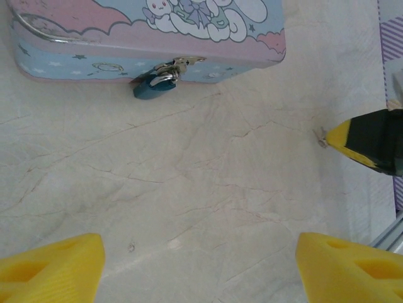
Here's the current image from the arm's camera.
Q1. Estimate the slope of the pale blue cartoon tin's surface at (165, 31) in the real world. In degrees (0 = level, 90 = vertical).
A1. 1 deg

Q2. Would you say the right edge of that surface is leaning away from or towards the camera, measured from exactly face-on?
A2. away from the camera

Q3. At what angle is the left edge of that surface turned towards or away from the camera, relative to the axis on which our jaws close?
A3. 37 deg towards the camera

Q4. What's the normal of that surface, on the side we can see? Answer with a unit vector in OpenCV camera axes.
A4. [0.61, -0.02, -0.80]

